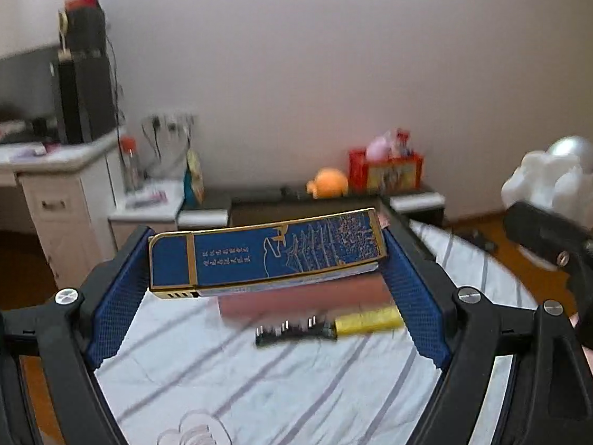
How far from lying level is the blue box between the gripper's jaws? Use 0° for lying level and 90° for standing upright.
3 degrees
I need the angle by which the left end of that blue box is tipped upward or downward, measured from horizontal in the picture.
down by 8 degrees
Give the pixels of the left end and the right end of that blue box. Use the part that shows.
(147,269) and (383,235)
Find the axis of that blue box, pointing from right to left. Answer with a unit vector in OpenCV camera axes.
(-0.97, 0.15, -0.18)
